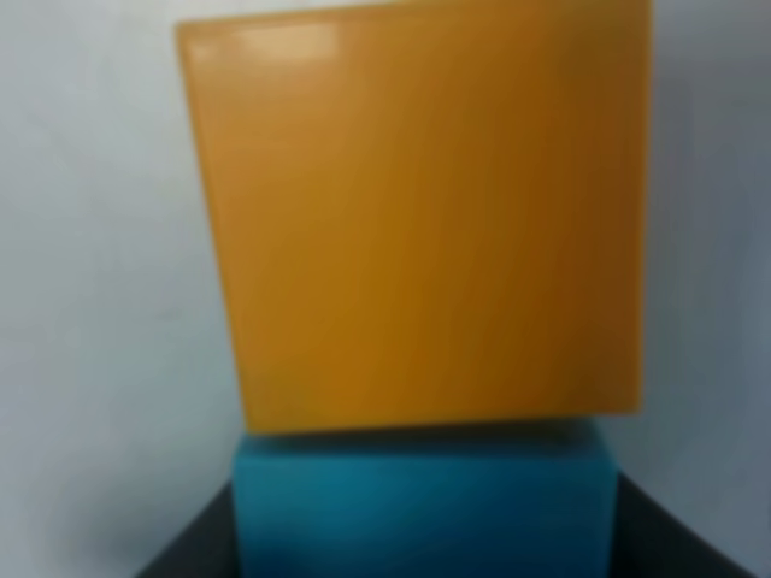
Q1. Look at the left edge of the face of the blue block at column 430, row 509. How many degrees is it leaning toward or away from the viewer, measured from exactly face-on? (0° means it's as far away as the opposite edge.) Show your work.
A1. Normal (right, down, forward): x=-0.06, y=0.32, z=-0.95
Result: away by 1°

